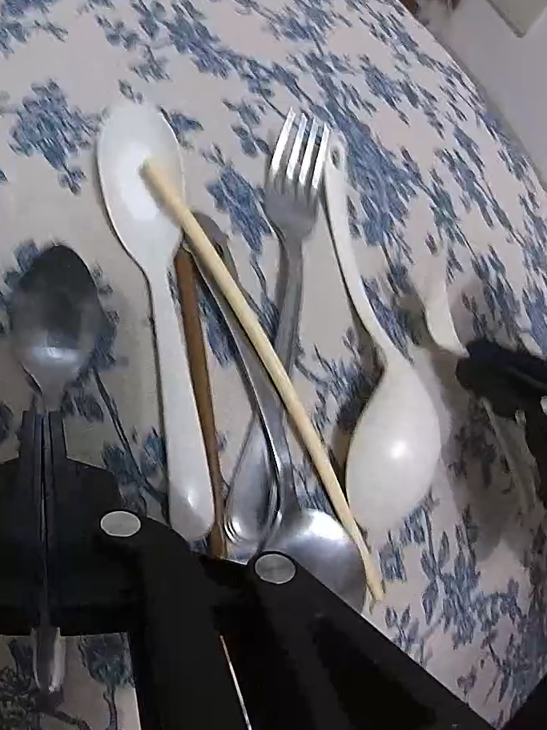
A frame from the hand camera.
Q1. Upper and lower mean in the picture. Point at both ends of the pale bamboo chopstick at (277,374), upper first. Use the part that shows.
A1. (145,160) and (379,600)

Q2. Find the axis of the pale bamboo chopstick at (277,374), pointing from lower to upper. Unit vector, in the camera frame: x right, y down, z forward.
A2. (-0.49, -0.86, -0.11)

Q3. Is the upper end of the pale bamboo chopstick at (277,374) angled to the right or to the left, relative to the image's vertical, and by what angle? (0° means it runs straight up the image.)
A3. Left by 28 degrees.

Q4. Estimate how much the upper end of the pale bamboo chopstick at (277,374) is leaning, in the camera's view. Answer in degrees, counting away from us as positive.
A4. -10

